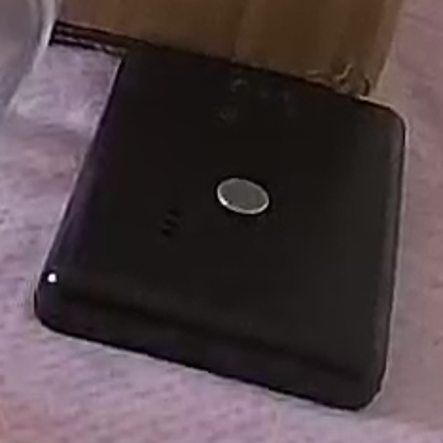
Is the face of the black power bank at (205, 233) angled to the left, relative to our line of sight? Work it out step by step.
Normal (right, down, forward): (0.21, -0.74, -0.64)
Result: No
